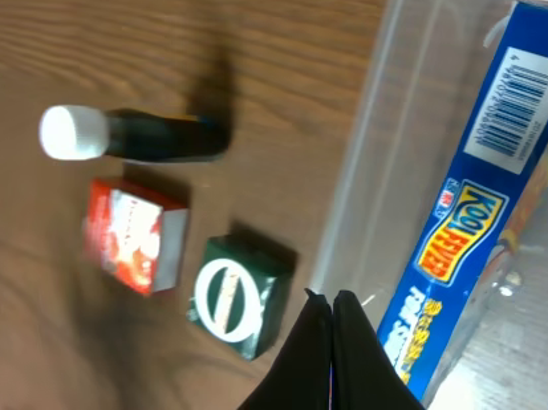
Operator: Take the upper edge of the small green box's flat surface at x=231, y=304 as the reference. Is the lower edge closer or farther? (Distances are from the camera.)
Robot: farther
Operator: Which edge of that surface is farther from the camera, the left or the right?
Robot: left
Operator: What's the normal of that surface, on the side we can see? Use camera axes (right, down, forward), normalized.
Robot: x=-0.59, y=0.07, z=-0.81
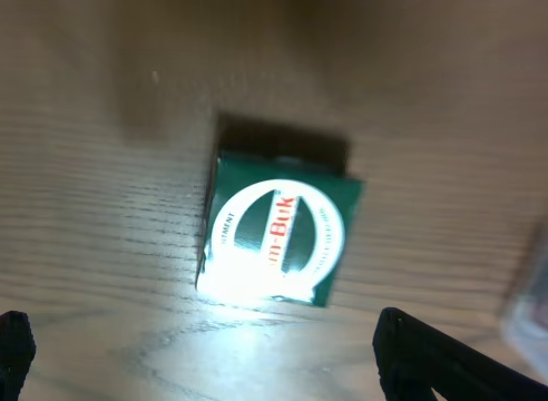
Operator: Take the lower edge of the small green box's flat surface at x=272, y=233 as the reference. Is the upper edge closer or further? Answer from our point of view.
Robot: closer
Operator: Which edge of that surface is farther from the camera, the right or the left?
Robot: right
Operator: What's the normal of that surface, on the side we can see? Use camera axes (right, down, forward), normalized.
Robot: x=0.14, y=0.33, z=-0.93
